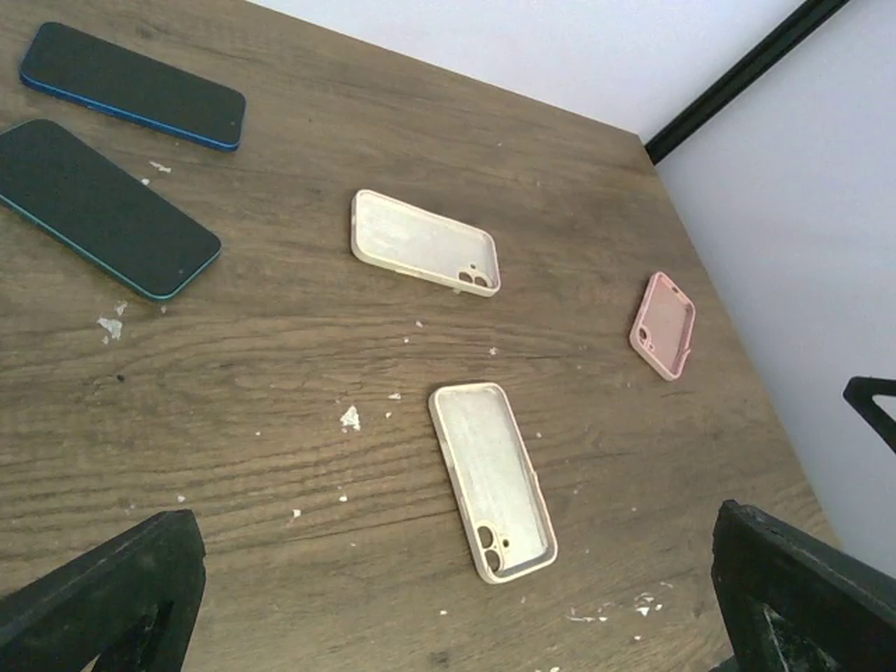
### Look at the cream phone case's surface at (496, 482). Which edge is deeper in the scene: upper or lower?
the upper edge

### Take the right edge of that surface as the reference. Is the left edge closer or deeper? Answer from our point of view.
closer

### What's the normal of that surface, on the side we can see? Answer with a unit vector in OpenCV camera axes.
(0.54, -0.44, -0.72)

